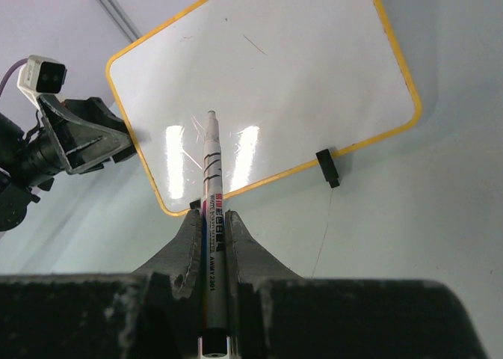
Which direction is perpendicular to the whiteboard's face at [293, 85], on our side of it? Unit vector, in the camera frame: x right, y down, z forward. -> x=-0.36, y=0.21, z=-0.91
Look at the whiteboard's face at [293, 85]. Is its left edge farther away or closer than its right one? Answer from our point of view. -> farther away
